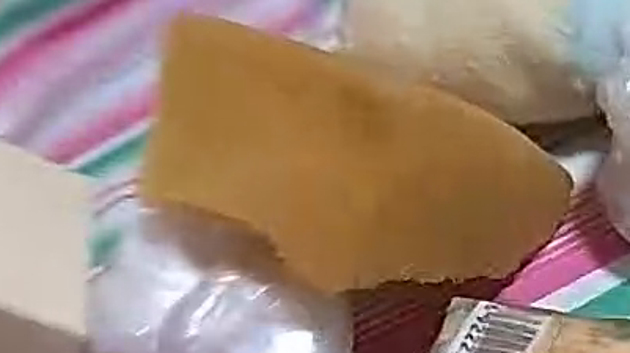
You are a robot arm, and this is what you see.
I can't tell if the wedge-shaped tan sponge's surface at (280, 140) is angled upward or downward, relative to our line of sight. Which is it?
up

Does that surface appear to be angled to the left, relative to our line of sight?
yep

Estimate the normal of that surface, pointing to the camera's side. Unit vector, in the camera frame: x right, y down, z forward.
[-0.60, -0.20, -0.78]

